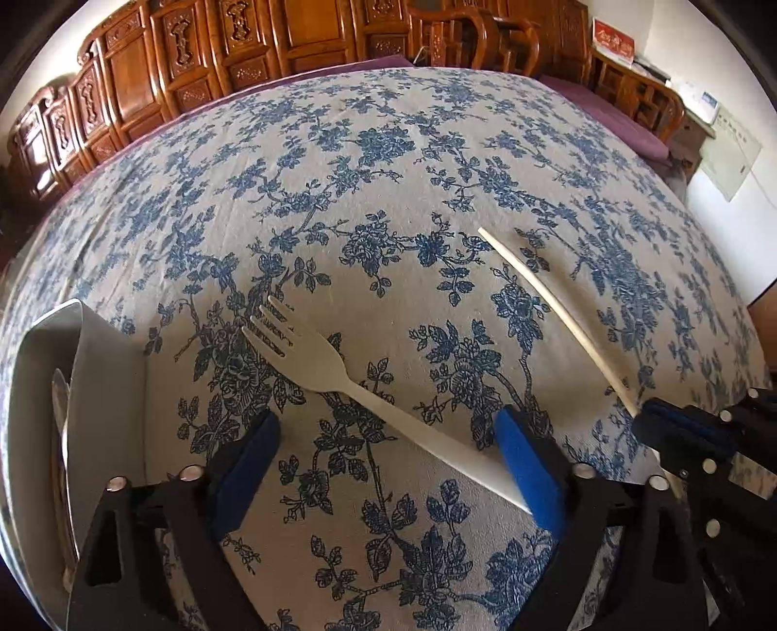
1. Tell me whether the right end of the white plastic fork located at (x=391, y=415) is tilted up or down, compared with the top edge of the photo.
down
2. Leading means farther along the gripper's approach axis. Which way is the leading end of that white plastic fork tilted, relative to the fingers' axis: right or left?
left
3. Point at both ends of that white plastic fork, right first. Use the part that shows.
(x=538, y=500) and (x=252, y=314)
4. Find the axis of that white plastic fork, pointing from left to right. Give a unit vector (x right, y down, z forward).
x=0.83, y=0.49, z=-0.28
